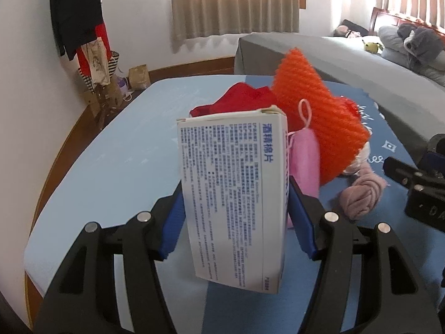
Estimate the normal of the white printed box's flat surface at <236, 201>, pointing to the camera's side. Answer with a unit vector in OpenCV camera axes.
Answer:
[-0.40, 0.18, -0.90]
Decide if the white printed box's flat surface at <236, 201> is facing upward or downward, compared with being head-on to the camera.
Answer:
downward
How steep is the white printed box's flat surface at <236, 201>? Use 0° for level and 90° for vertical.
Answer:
56 degrees
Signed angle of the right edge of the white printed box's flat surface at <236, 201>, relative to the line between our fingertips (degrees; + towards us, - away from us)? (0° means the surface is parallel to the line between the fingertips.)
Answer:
19
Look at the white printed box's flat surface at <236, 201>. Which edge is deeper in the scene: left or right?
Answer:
the left edge
